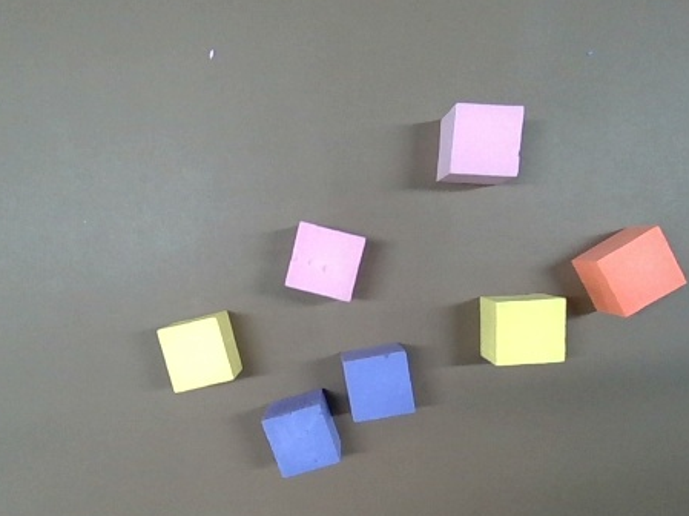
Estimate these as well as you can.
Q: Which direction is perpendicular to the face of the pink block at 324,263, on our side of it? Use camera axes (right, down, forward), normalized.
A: (0.01, 0.00, -1.00)
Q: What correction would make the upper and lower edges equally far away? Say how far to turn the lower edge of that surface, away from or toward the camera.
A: Turn it 1 degree toward the camera
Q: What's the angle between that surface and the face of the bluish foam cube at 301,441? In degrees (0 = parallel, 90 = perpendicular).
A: 3 degrees
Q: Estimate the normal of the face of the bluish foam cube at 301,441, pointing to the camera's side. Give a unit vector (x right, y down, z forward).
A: (0.04, 0.04, -1.00)
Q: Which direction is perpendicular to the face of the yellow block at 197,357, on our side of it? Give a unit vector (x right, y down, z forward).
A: (0.04, 0.00, -1.00)
